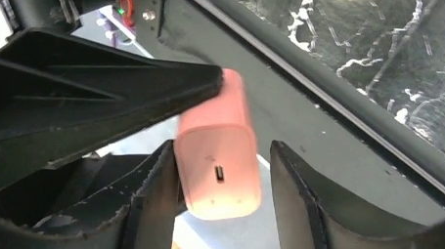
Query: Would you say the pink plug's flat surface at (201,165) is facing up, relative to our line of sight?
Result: no
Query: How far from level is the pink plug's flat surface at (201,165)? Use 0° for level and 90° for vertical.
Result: 45 deg
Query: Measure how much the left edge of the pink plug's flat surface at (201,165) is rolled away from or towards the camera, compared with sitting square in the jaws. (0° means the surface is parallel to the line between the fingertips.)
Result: 1 deg towards the camera
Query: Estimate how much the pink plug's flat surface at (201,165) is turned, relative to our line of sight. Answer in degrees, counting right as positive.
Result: -3
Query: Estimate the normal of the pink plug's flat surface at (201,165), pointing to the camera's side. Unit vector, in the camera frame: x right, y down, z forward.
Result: x=0.00, y=0.50, z=-0.86
